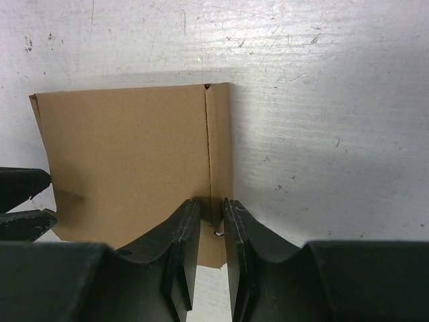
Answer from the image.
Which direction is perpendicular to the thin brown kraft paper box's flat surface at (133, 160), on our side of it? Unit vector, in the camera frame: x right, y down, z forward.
[-0.35, 0.29, -0.89]
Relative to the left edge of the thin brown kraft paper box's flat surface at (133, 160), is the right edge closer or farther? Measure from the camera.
closer
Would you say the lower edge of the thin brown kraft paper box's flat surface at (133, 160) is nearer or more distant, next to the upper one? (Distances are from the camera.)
more distant
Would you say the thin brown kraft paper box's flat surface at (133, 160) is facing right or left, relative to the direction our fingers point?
left
